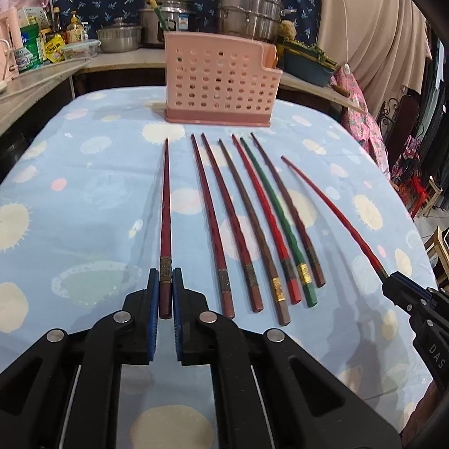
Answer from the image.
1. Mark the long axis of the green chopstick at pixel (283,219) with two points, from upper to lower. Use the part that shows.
(240,137) and (313,306)
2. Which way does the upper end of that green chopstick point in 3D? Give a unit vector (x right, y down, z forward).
(-0.22, -0.80, 0.56)
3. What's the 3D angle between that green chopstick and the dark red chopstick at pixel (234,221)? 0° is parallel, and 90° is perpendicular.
1°
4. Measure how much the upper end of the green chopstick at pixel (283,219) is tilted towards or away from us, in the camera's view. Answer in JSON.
{"direction": "away", "degrees": 36}
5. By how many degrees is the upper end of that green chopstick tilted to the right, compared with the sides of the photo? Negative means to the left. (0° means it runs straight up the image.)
-24
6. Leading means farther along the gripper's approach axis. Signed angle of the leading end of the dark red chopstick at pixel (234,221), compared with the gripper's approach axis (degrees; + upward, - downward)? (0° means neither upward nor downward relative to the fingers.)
36
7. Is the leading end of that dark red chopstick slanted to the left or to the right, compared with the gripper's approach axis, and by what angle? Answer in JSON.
{"direction": "left", "degrees": 5}
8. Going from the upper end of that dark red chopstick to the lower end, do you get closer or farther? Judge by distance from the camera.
closer
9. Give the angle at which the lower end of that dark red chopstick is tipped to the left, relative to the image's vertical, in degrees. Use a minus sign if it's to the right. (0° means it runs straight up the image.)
-18
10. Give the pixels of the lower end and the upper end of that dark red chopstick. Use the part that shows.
(258,311) and (201,133)
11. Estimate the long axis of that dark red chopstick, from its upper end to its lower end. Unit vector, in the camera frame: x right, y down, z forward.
(0.23, 0.80, -0.55)
